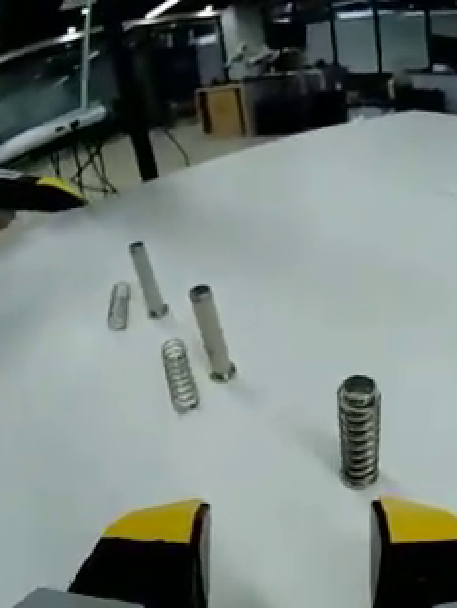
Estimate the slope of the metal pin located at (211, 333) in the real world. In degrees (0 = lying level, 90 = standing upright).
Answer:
89 degrees.
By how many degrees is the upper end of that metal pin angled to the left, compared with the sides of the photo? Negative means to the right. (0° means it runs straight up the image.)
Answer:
17
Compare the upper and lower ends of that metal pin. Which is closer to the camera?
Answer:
The upper end.
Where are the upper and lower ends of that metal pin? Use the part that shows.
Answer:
(197, 286) and (225, 381)
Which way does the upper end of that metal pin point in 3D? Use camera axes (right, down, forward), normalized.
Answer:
(-0.20, -0.82, -0.53)
